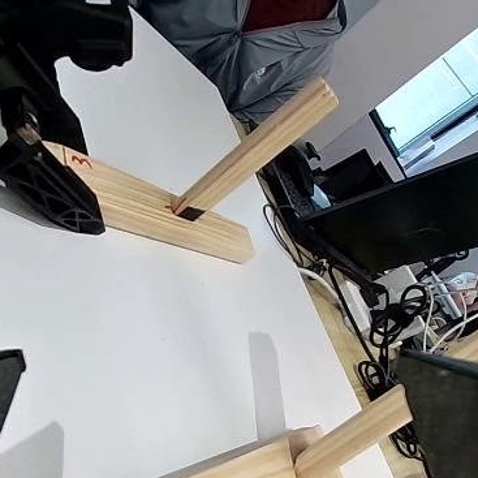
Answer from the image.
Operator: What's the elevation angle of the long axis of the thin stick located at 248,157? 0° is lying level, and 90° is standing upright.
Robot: 86 degrees
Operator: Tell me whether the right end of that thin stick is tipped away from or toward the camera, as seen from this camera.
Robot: toward the camera
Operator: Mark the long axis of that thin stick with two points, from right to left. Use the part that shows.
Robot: 329,87 and 178,217
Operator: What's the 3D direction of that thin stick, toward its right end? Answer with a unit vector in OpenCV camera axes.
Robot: x=0.75, y=-0.52, z=-0.41
